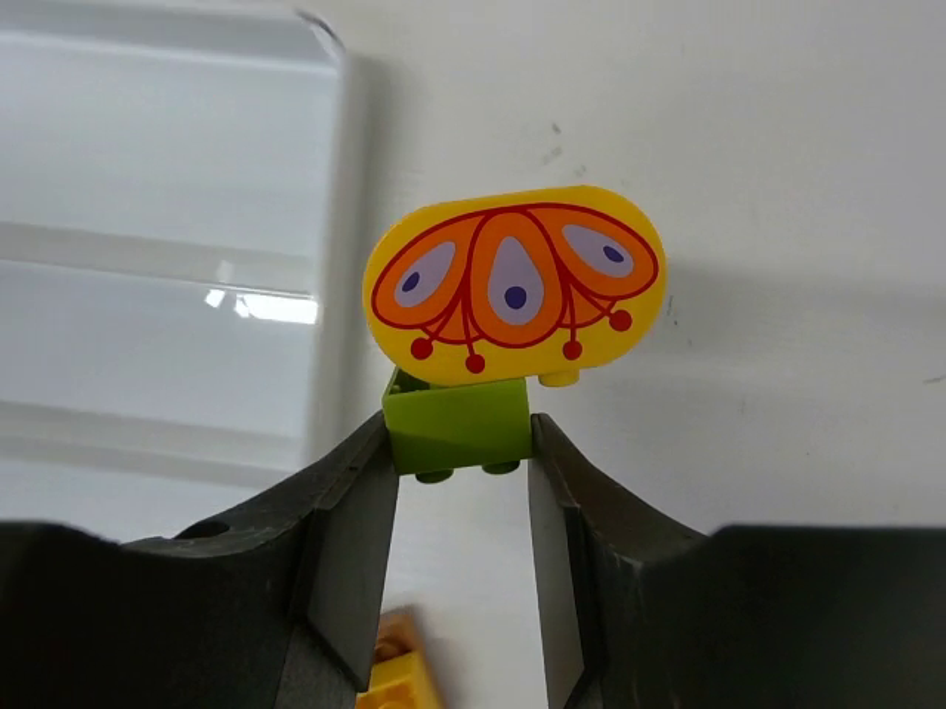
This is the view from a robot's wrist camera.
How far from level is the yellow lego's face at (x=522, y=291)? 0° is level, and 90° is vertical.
9 degrees
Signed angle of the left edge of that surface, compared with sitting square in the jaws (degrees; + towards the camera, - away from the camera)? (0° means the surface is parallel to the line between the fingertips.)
1
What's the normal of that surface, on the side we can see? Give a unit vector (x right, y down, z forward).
x=-0.01, y=0.22, z=-0.98
